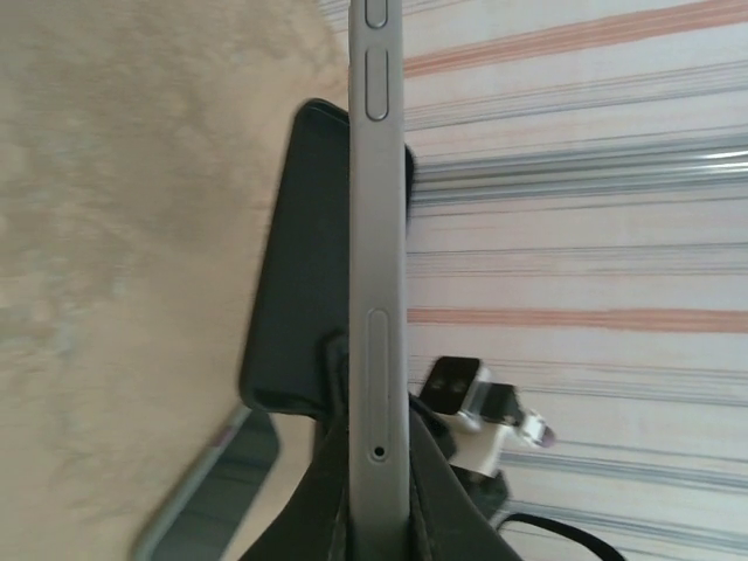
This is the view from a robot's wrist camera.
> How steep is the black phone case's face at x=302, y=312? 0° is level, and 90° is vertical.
26°
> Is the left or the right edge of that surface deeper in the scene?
right
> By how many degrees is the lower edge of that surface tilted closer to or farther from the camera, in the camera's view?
4° closer
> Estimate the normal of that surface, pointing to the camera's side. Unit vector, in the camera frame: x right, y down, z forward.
x=0.70, y=-0.11, z=-0.71
